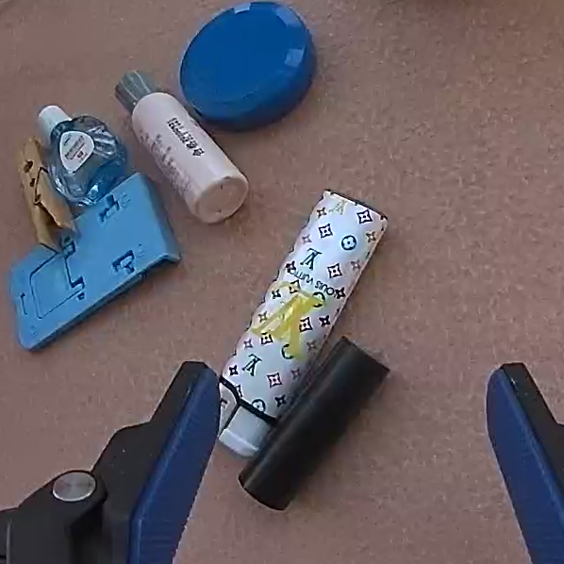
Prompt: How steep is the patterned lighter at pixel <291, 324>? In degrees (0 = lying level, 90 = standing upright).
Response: 1°

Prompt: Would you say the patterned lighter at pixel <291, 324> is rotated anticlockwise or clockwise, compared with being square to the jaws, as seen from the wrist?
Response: clockwise

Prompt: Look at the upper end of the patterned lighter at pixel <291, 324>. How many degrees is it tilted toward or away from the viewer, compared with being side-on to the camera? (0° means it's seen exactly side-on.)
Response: toward by 3°

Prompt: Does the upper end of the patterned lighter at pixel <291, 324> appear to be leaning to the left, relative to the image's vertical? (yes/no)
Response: no

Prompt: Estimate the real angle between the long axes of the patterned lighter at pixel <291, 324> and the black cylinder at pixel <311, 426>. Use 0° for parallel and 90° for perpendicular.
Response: 5°

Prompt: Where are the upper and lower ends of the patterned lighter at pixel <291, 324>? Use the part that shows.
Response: <359, 201> and <224, 446>

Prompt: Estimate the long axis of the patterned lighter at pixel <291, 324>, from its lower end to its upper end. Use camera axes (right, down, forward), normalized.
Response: (0.49, -0.87, 0.01)

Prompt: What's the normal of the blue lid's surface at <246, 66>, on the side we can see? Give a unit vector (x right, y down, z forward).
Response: (-0.36, -0.17, -0.92)

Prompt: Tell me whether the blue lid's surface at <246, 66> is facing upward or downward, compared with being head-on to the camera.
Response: up

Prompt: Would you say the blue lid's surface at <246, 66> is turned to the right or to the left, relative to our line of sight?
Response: left

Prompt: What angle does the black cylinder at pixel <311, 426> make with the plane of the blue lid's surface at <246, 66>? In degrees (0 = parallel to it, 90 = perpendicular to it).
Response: 1°

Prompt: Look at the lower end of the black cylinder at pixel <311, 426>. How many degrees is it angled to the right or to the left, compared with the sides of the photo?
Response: left by 35°

